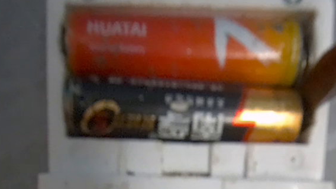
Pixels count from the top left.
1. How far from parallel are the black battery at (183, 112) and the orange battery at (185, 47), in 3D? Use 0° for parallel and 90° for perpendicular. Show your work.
Ends: left (63, 108); right (303, 115)
Axis, right to left (right, down, forward): x=-1.00, y=-0.02, z=0.02
Other ends: right (307, 53); left (63, 42)
Other axis, left to right: x=1.00, y=0.03, z=0.00
Result: 1°
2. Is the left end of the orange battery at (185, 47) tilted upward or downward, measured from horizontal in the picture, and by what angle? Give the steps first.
Ends: left (63, 42); right (307, 53)
Result: 3° upward
